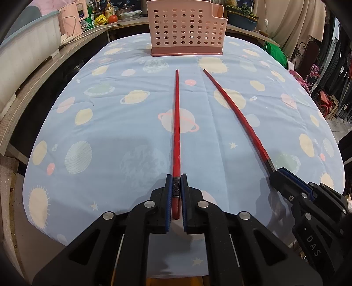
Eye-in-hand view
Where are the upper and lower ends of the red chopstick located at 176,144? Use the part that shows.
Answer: 177,69 and 176,219
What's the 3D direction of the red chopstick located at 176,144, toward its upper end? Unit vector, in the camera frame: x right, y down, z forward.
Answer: x=0.01, y=-0.85, z=0.53
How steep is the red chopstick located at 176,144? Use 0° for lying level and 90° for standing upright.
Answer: 1°
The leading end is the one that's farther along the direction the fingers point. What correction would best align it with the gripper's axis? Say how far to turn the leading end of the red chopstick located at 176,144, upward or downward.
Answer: Turn it down by 43°
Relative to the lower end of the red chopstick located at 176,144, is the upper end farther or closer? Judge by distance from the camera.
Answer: Farther
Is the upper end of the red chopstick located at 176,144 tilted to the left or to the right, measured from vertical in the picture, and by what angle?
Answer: 0°
